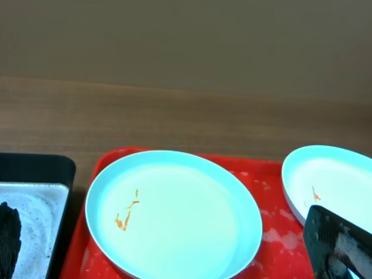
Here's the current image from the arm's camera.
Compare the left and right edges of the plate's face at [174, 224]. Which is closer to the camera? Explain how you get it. Normal (right, down, forward): [0.17, -0.82, -0.55]
Result: the left edge
